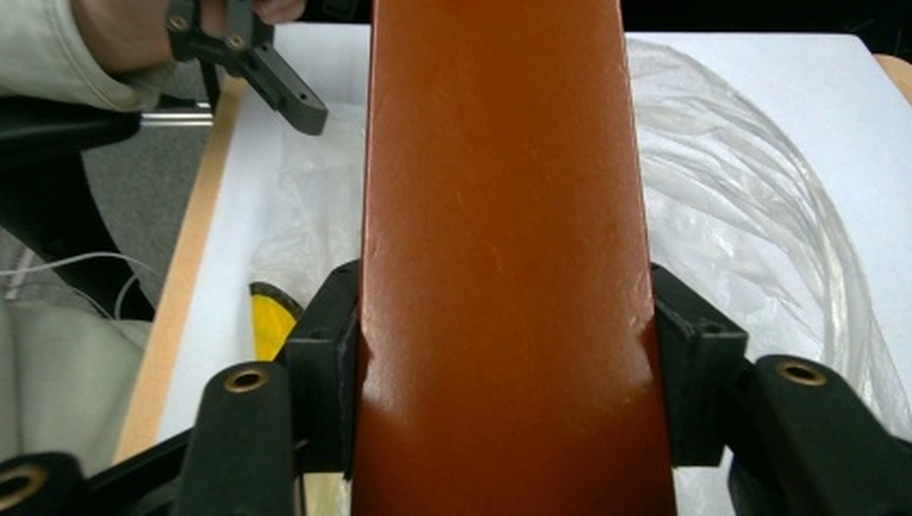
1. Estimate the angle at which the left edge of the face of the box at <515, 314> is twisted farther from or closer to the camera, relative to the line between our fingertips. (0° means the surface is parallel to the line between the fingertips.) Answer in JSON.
{"direction": "closer", "degrees": 2}
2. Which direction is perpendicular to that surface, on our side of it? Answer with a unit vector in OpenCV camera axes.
x=0.05, y=-0.24, z=-0.97
